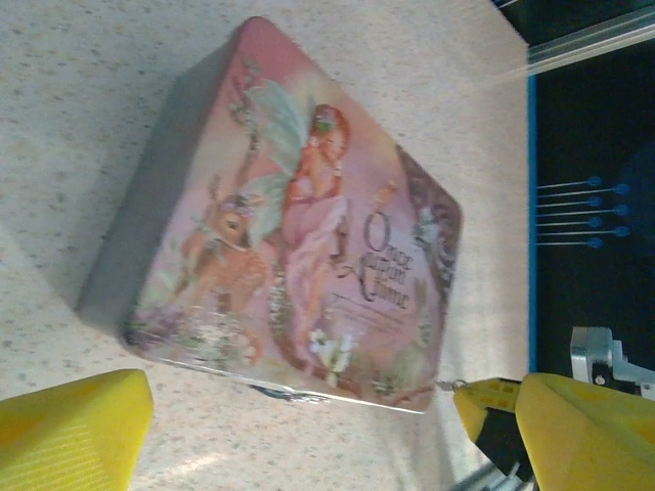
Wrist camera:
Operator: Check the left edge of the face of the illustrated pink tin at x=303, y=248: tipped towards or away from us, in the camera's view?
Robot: towards
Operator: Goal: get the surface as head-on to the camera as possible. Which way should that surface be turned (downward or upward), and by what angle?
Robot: turn it down by 1°
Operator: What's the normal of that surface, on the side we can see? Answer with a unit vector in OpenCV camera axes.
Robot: (0.71, -0.02, -0.71)
